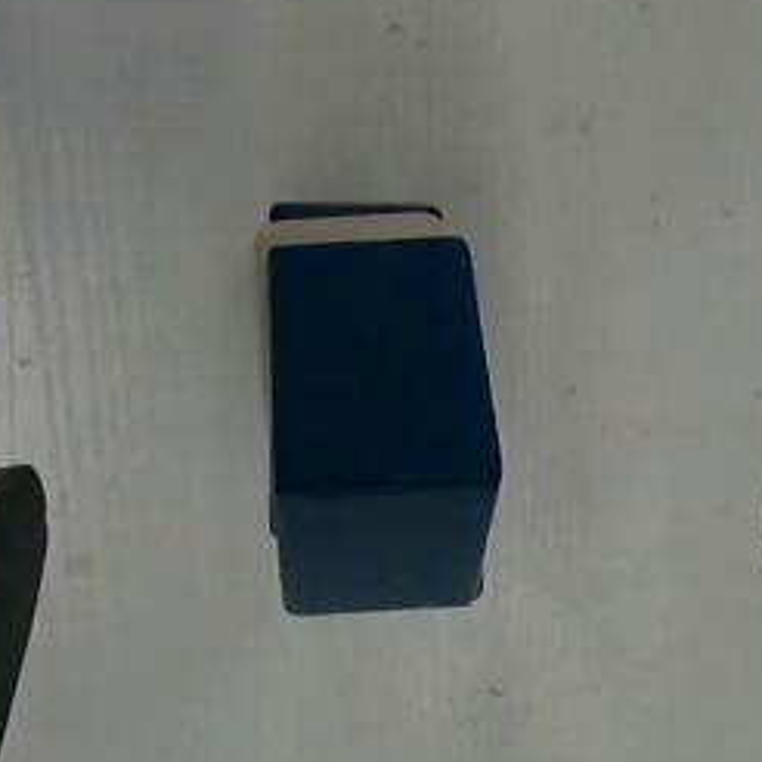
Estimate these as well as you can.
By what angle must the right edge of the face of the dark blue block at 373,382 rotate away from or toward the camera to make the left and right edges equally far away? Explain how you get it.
Normal (right, down, forward): x=0.06, y=-0.38, z=-0.92
Result: Turn it 4 deg toward the camera
